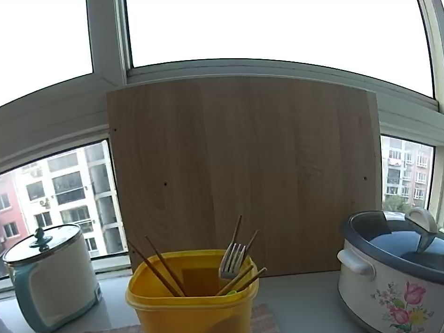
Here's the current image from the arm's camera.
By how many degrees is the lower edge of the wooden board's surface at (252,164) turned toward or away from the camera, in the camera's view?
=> toward the camera by 2°
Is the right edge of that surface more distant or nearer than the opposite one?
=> more distant
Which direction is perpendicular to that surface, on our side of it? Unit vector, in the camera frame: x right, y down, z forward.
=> [0.12, -0.03, -0.99]
